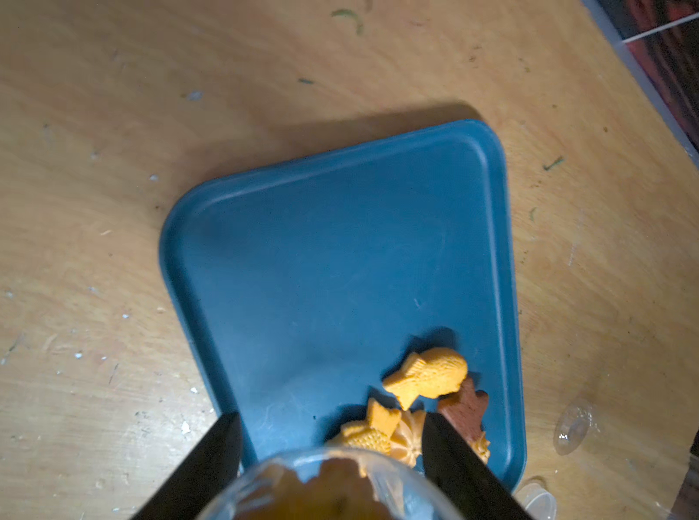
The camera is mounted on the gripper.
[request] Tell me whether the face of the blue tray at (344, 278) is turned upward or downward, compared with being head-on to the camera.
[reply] down
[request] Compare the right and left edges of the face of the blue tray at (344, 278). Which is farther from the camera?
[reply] right
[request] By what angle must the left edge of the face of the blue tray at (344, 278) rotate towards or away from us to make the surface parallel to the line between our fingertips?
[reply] turn it away from us by 22°
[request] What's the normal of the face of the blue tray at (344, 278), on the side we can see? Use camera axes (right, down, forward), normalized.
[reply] x=0.44, y=0.16, z=-0.88
